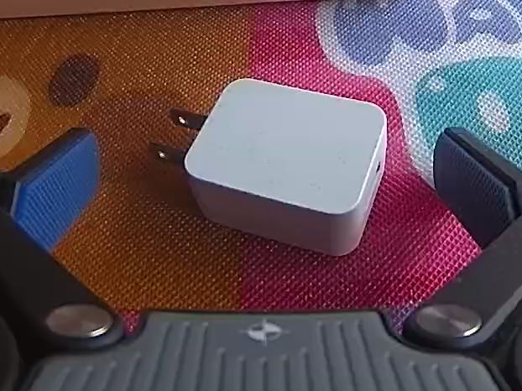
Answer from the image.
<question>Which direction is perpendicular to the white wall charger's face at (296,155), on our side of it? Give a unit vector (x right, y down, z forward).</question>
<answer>x=-0.13, y=-0.48, z=-0.87</answer>
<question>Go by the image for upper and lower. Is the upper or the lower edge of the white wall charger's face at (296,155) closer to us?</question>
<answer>Lower.</answer>
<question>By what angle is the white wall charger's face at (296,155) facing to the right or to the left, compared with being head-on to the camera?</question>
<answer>6 degrees left.</answer>
